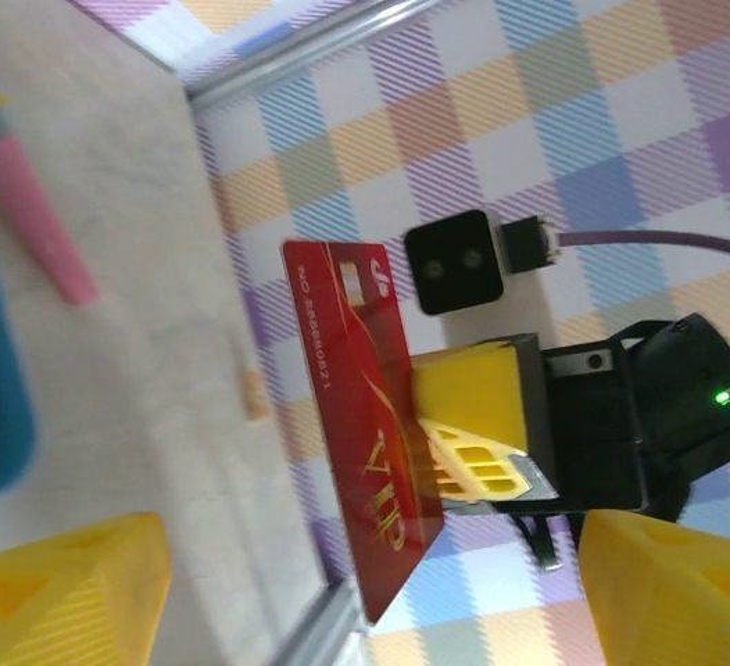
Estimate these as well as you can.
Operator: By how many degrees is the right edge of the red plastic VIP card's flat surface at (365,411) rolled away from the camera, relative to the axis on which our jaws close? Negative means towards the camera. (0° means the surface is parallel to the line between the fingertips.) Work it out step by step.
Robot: Normal (right, down, forward): [0.86, -0.16, -0.48]
Line between the fingertips: [1.00, -0.01, -0.01]
Result: 60
